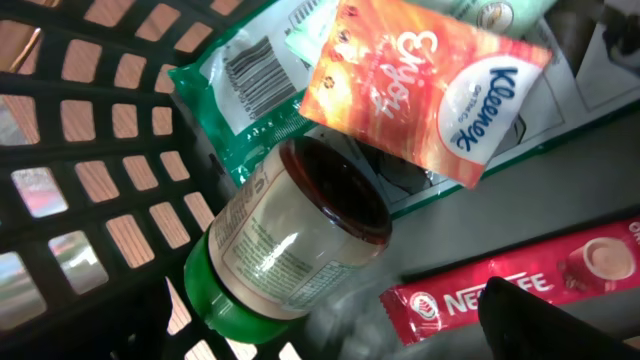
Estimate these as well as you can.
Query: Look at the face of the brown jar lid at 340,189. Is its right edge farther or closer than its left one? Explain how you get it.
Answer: Normal (right, down, forward): [0.62, -0.64, -0.45]
Result: Farther
